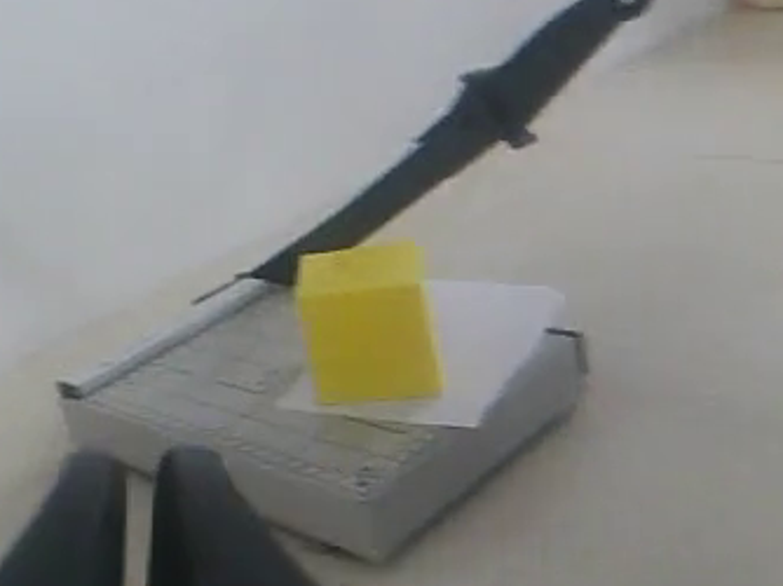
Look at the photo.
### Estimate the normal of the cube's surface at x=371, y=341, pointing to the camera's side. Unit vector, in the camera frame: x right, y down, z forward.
[-0.01, 0.40, -0.92]

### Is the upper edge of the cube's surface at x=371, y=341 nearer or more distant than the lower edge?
Nearer

